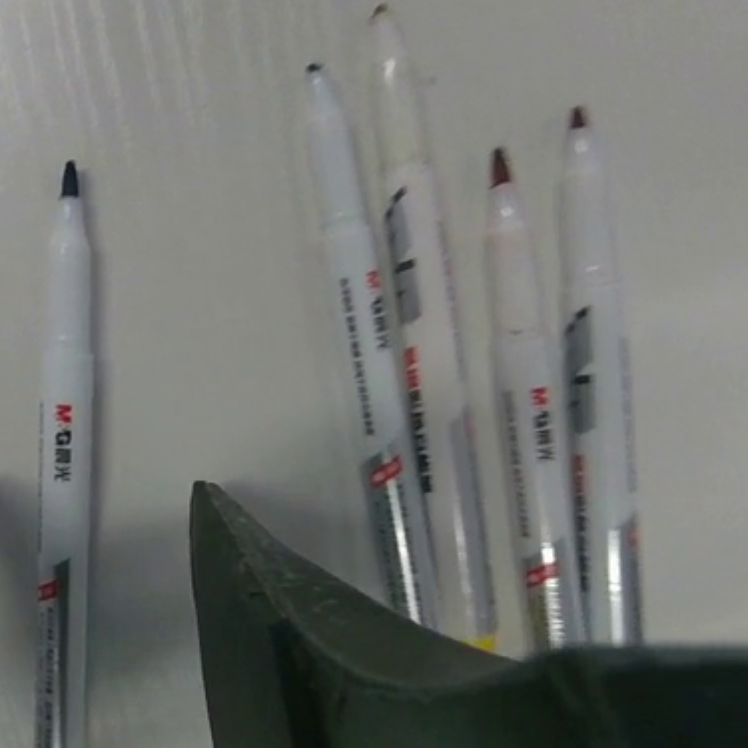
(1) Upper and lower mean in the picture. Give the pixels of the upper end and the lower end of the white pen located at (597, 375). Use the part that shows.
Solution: (578, 108) and (615, 644)
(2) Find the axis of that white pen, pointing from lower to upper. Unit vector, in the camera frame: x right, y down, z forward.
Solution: (-0.10, -0.99, -0.12)
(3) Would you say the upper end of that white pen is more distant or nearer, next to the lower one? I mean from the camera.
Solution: Nearer.
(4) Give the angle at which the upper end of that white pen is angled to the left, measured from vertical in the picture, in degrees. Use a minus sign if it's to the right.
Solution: 4
